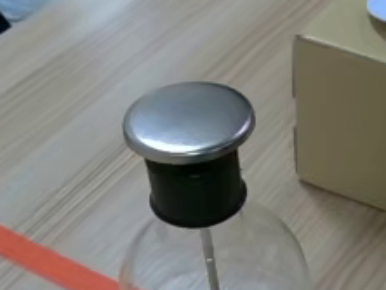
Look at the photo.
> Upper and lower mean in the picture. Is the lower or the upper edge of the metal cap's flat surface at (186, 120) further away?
The upper edge.
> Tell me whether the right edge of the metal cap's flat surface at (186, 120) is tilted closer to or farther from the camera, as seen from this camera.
Closer to the camera.
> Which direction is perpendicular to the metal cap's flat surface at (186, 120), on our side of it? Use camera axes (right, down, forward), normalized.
[-0.13, -0.77, -0.62]
